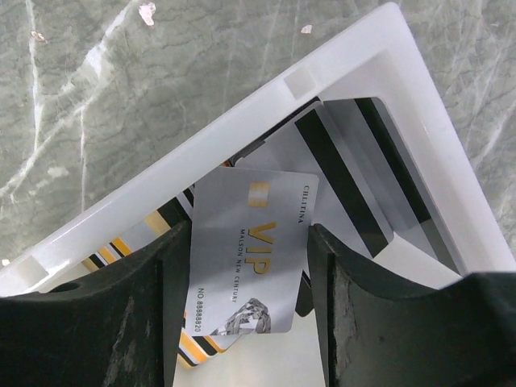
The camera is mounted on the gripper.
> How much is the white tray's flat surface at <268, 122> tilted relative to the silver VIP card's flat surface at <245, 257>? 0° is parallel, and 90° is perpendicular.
1°
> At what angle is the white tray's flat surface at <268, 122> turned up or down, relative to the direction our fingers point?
36° up
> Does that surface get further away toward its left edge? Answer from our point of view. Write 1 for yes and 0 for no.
0
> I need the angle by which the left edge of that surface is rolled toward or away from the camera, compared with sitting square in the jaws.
10° toward
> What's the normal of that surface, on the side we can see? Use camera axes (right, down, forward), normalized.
[0.15, 0.26, -0.95]
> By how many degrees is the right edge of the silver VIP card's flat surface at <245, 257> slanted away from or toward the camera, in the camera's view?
6° away
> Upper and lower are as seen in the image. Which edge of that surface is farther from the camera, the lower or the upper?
Lower
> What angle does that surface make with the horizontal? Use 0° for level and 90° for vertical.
3°
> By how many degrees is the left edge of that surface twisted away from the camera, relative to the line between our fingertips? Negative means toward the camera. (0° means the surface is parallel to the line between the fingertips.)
-9
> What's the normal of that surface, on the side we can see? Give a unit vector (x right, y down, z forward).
[0.14, 0.26, -0.96]
